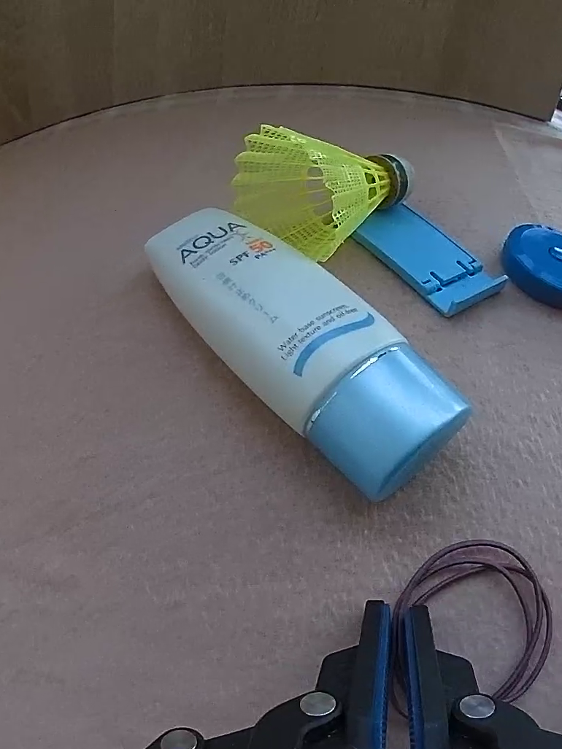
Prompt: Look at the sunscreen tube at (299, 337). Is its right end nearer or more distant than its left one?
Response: Nearer.

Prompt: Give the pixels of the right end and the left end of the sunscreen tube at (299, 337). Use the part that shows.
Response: (428, 461) and (168, 218)

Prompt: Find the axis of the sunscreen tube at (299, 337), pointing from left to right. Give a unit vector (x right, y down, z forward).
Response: [0.61, 0.62, -0.49]

